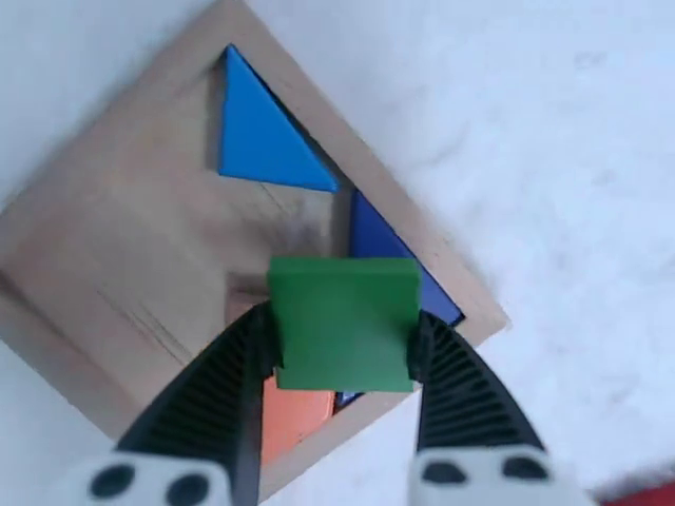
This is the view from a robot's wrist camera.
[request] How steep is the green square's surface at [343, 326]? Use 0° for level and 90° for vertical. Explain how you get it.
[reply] Normal (right, down, forward): [-0.08, 0.44, -0.90]
Up: [0.01, 0.22, -0.97]
Result: 14 degrees
